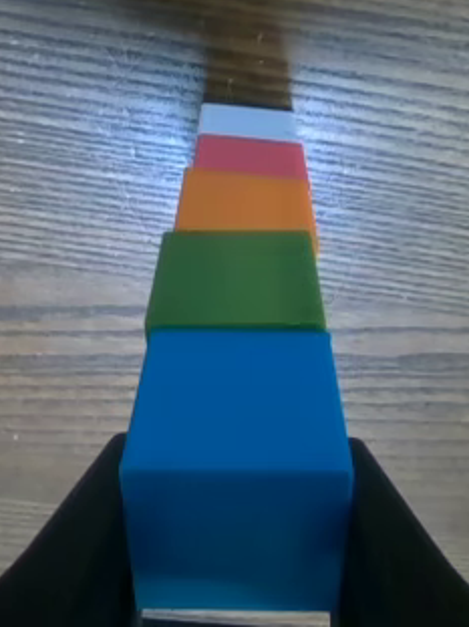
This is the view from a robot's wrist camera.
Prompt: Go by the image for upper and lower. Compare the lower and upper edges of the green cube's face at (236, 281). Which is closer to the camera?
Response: Lower

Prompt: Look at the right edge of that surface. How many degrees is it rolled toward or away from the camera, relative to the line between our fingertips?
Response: Away by 2 degrees

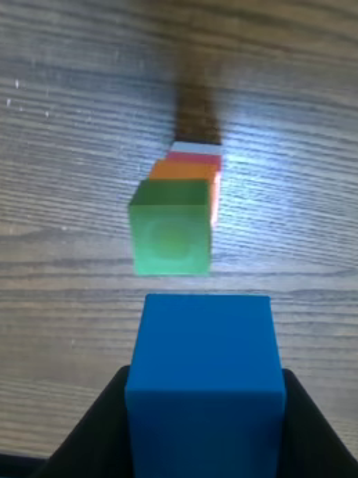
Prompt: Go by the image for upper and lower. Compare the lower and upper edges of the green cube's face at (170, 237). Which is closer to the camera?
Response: Upper

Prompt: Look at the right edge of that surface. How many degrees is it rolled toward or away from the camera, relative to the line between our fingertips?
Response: Toward by 1 degree

